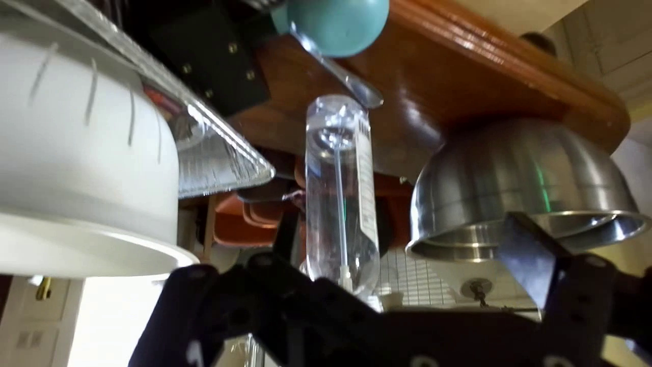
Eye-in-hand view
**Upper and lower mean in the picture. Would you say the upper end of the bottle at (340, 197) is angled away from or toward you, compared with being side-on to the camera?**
away from me

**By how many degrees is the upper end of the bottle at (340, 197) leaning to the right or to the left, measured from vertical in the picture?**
to the left by 2 deg

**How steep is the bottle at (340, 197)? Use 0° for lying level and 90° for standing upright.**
85 deg

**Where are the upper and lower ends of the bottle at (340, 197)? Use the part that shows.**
(336, 94) and (343, 301)

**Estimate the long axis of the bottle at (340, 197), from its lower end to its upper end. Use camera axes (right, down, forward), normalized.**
(-0.02, -0.93, 0.36)

